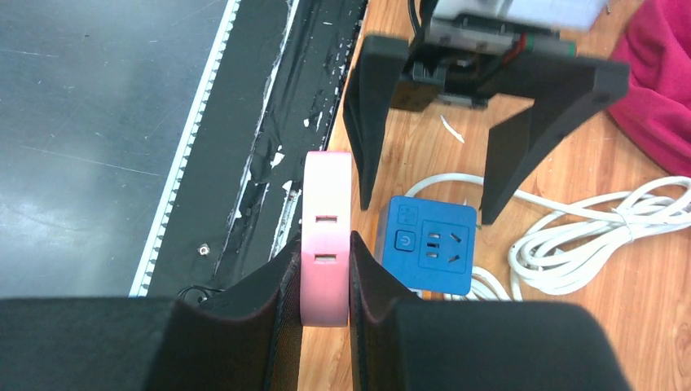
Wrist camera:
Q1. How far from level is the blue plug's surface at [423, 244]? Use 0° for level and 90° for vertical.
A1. 2°

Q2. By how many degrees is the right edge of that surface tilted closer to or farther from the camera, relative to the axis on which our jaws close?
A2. farther by 1°

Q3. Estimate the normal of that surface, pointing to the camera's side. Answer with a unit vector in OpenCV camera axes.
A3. [0.02, -0.15, -0.99]

